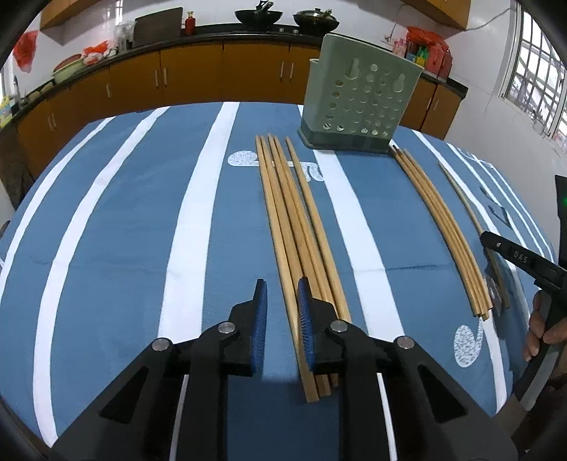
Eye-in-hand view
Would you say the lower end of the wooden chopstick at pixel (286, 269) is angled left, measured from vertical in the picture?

no

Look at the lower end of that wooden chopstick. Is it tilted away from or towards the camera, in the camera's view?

towards

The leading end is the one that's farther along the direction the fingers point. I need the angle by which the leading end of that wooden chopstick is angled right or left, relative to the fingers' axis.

left by 10°

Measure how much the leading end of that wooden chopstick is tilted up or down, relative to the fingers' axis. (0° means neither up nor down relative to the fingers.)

up by 37°

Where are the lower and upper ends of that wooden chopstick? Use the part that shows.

(310, 402) and (263, 135)

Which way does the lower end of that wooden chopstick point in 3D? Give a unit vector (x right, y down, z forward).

[0.15, 0.79, -0.60]

